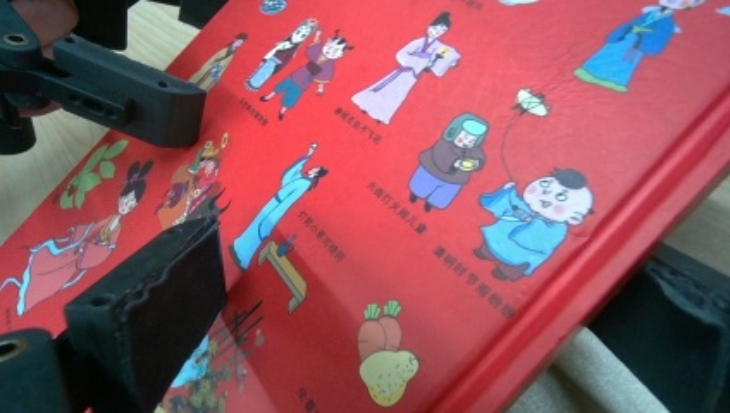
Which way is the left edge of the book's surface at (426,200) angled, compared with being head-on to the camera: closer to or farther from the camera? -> farther from the camera
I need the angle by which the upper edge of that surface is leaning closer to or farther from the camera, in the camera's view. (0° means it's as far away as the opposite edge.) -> 22 deg farther from the camera
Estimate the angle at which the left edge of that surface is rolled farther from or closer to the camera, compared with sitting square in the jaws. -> 25 deg farther from the camera
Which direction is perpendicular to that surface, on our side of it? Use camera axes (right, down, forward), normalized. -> x=-0.41, y=-0.35, z=-0.84
